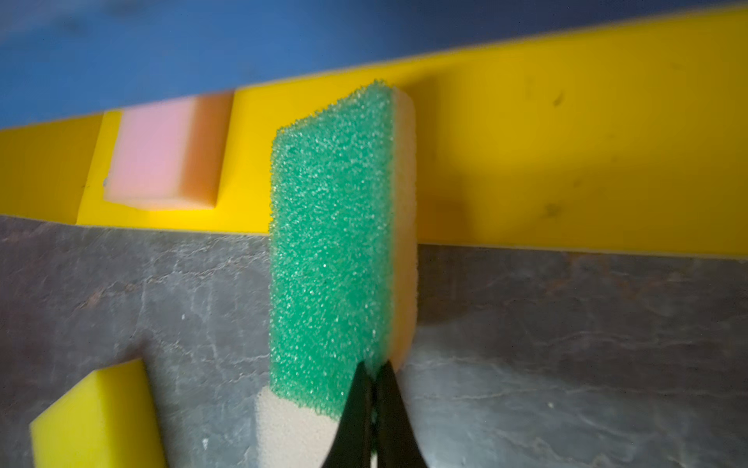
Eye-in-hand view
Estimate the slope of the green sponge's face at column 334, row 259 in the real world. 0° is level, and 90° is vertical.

16°.

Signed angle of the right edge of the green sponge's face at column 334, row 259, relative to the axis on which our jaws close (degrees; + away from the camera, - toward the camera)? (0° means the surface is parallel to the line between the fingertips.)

-34

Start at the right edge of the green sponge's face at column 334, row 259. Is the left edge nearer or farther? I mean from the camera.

Farther.

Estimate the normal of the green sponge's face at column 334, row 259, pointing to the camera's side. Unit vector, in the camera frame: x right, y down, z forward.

[-0.53, -0.11, -0.84]

